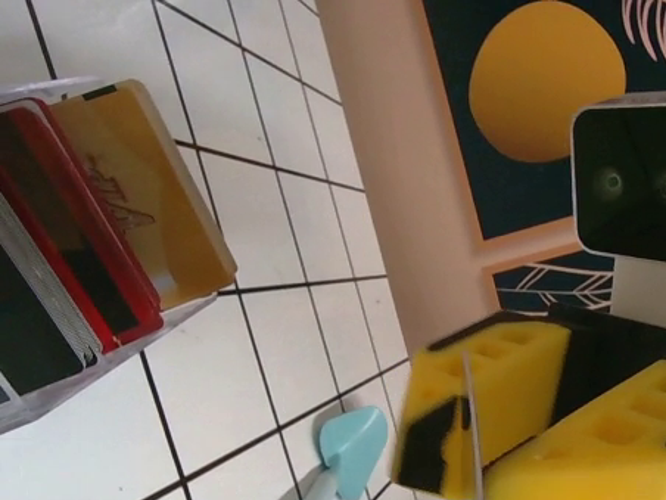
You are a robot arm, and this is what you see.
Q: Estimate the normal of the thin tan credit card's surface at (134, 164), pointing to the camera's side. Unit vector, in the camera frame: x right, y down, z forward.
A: (0.08, 0.11, -0.99)
